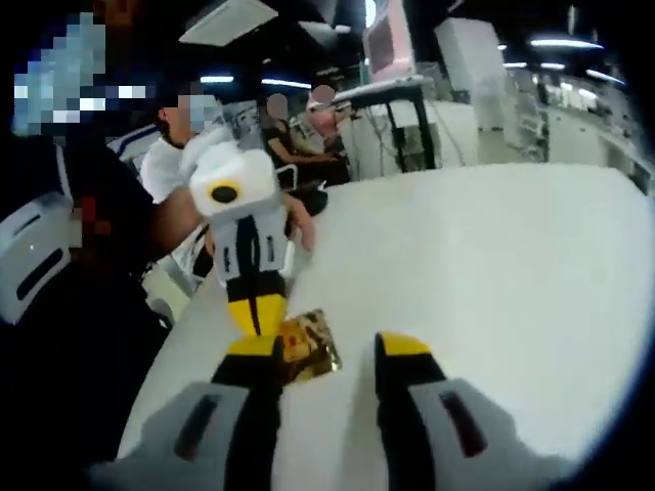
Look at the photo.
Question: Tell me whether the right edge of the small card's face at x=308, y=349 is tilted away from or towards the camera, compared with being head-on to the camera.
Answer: towards

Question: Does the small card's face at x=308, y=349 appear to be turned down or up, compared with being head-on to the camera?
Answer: up

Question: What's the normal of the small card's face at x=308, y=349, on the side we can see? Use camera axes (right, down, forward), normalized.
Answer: (-0.29, -0.76, -0.58)

